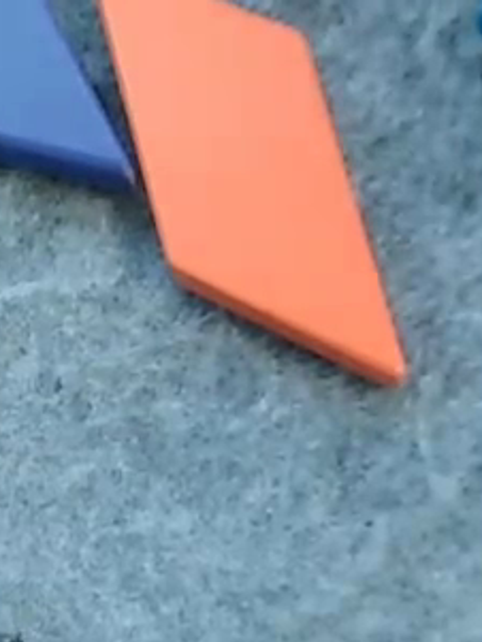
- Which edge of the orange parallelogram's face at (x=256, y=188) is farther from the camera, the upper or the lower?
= the upper edge
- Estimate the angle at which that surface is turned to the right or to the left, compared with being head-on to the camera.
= 3° to the left
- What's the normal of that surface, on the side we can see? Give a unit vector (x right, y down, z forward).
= [-0.05, -0.26, -0.96]
